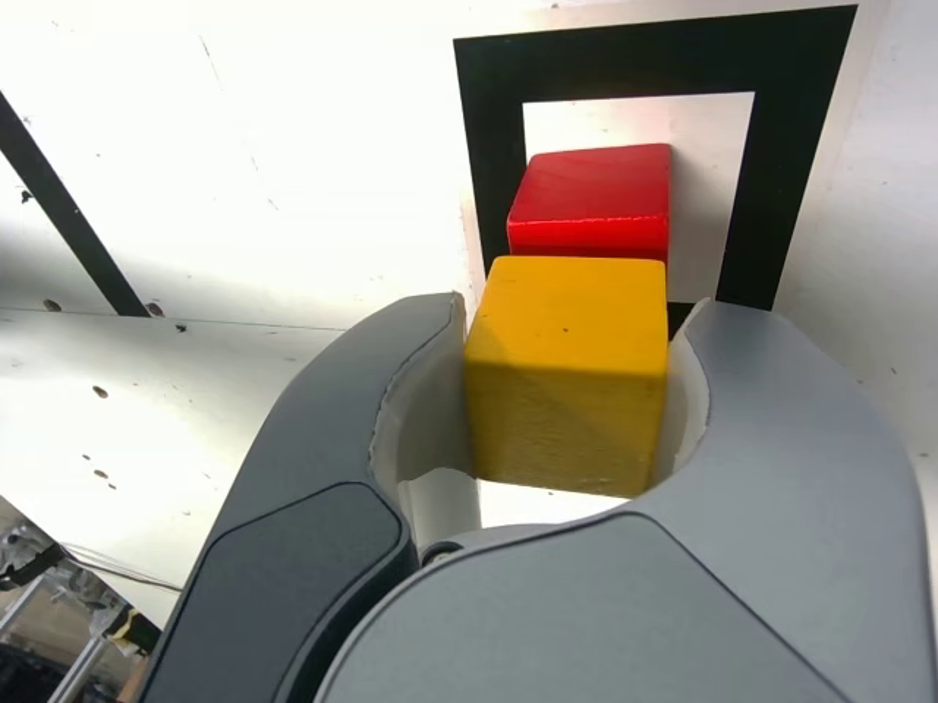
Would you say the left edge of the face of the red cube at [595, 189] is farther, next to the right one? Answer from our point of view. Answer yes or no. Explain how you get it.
Normal (right, down, forward): x=-0.20, y=-0.74, z=-0.64
Result: Yes

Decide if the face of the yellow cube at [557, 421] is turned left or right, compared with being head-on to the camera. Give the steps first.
Normal (right, down, forward): x=-0.26, y=0.51, z=-0.82
Result: Left

